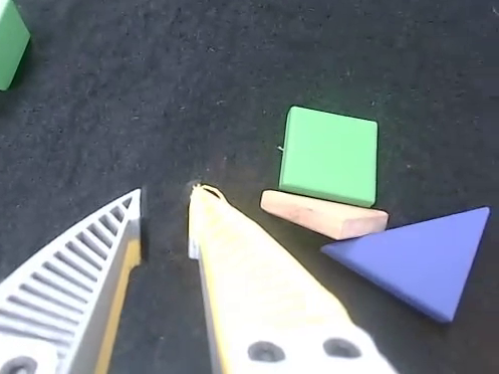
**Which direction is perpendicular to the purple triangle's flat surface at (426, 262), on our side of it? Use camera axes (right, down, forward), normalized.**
[0.10, -0.27, -0.96]

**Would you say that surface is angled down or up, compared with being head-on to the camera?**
Up.

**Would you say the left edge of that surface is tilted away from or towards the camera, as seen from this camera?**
Towards.

